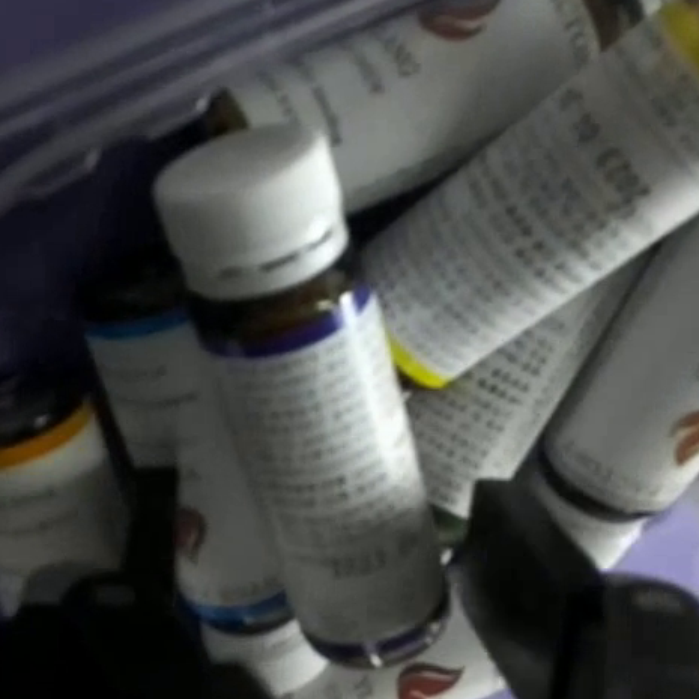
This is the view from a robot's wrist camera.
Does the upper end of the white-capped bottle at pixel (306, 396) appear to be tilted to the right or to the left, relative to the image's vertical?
Left.
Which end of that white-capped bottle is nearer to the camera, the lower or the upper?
Upper.
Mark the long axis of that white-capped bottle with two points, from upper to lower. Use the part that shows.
(235, 132) and (378, 664)
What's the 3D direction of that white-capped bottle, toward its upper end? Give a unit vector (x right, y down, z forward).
(-0.21, -0.87, -0.44)
